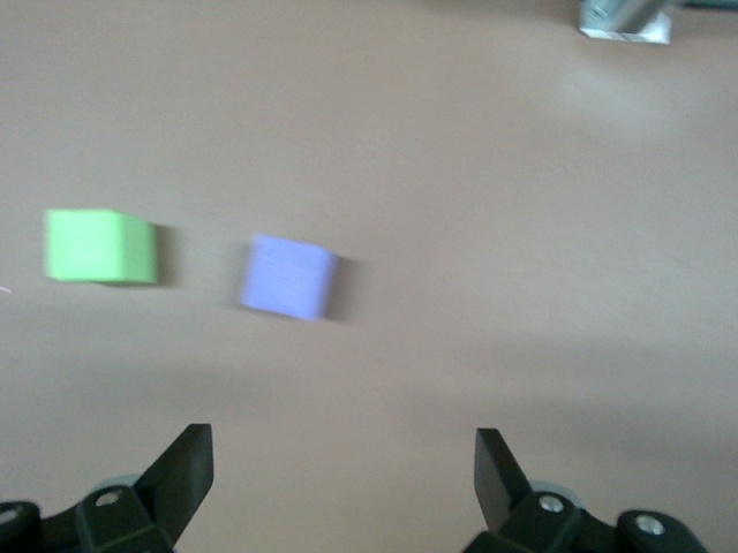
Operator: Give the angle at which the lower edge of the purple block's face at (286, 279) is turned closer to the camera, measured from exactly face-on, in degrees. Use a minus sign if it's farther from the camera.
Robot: 3
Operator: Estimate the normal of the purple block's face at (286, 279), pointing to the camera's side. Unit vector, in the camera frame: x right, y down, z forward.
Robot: x=-0.01, y=-0.06, z=-1.00
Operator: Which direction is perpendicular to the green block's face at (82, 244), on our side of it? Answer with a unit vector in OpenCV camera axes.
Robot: x=-0.02, y=-0.06, z=-1.00
